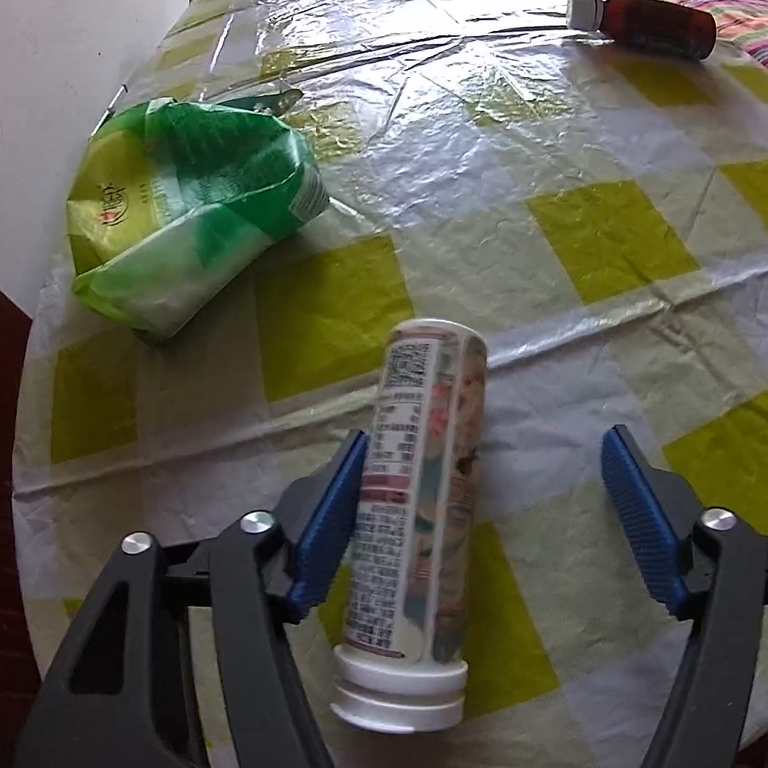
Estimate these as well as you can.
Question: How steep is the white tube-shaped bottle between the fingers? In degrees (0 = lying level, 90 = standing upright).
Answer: 1 degree

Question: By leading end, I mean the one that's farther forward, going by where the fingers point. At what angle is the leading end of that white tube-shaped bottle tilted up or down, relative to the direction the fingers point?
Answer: up by 43 degrees

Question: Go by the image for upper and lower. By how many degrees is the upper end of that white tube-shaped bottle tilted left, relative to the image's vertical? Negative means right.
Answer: -7

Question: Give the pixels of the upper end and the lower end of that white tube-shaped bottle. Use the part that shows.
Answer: (446,320) and (393,734)

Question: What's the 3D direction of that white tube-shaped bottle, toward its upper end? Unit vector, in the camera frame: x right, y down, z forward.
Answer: x=0.19, y=-0.91, z=0.36

